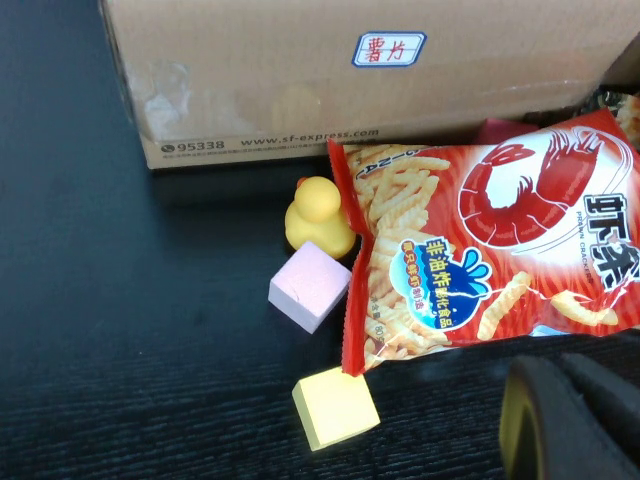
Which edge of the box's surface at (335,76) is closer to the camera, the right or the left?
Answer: left
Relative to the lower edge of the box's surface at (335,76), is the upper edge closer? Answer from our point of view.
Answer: yes
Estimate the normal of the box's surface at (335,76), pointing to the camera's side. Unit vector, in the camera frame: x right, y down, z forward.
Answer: (0.17, 0.91, -0.39)
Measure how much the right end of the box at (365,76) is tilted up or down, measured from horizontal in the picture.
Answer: up by 5°
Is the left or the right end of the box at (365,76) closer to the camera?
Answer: left
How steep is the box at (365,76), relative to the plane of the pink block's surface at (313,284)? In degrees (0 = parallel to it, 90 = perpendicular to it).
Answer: 1°
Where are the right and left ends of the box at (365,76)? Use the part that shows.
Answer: (638,50) and (117,100)
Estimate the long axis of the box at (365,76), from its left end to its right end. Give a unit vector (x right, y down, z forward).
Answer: (0.98, -0.13, 0.13)
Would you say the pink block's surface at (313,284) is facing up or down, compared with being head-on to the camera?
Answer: up
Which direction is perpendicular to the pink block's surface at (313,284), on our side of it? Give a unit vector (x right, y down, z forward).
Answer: (0.07, -0.44, -0.89)
